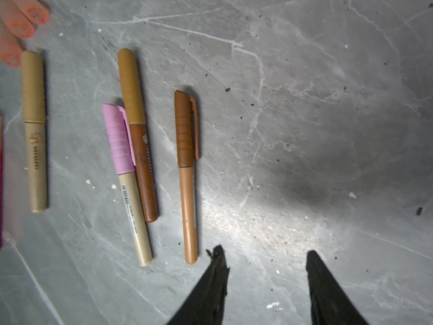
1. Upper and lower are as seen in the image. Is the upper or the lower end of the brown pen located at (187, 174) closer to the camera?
upper
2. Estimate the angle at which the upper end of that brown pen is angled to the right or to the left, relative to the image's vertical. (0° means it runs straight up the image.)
1 degree left
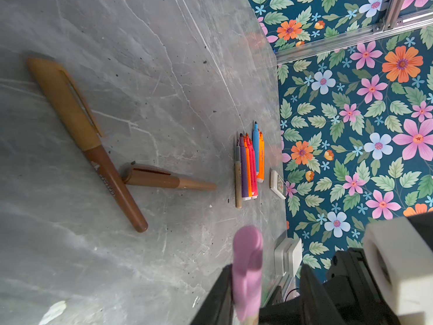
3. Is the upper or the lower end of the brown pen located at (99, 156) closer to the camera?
upper
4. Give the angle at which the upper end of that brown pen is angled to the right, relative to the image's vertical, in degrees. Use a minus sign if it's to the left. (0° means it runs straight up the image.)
-31
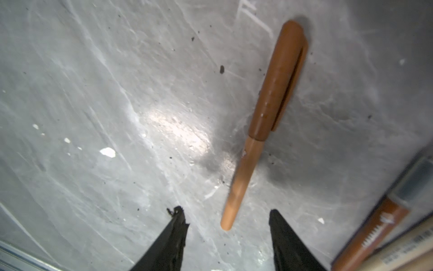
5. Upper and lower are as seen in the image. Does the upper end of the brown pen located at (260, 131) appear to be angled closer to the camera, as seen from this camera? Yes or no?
yes
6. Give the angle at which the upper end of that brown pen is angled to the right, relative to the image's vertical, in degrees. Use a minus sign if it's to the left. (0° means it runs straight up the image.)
21
